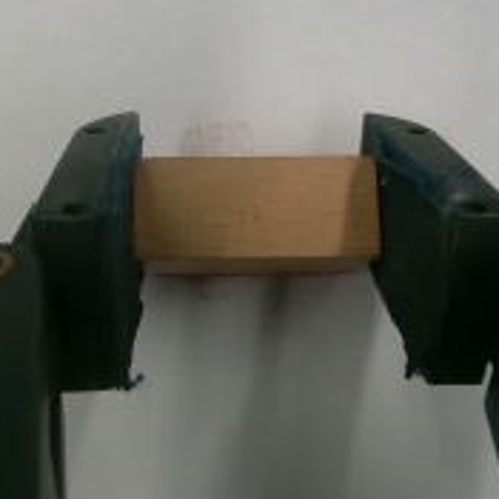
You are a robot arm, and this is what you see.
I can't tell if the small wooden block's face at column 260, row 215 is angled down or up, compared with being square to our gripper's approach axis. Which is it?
up

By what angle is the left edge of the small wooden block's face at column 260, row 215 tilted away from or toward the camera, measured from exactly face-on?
6 degrees toward the camera

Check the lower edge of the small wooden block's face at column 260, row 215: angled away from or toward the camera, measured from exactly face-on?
toward the camera

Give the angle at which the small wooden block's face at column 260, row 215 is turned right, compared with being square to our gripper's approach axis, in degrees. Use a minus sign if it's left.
2

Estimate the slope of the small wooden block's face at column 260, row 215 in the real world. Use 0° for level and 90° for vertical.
4 degrees

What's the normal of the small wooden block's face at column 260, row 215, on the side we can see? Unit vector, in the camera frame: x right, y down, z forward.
x=0.08, y=-0.20, z=-0.98

